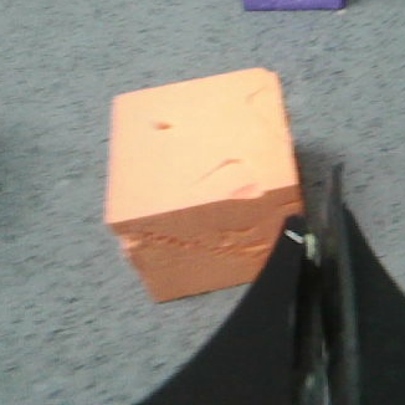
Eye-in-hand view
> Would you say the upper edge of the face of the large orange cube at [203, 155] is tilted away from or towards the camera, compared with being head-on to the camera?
away
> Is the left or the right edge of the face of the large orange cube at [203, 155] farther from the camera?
left
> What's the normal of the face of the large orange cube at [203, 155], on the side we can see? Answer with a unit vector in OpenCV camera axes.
(-0.20, -0.55, -0.81)
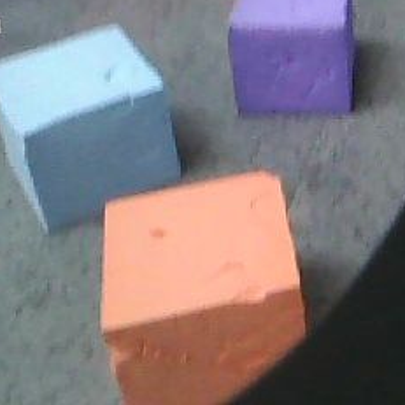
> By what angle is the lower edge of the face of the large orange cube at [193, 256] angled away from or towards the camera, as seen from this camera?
46° towards
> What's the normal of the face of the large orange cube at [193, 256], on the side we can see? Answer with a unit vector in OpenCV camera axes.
(-0.12, -0.75, -0.65)
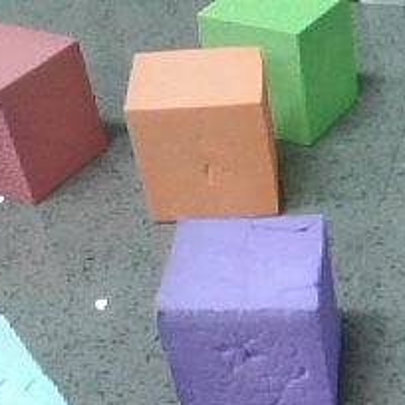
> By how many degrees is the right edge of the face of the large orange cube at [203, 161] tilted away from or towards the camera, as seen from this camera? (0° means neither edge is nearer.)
5° towards
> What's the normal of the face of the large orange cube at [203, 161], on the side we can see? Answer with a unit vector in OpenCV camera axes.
(-0.07, 0.55, -0.83)
